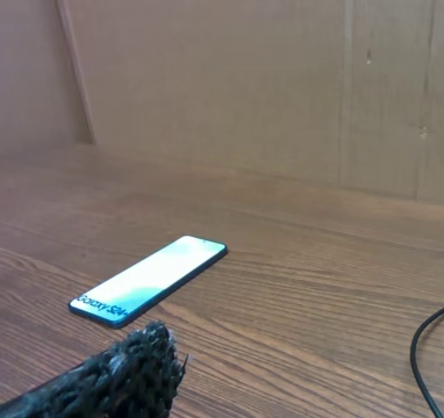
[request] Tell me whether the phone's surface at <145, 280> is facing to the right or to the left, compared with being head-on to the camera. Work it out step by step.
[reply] Normal (right, down, forward): x=-0.17, y=-0.90, z=-0.40
Result: to the left
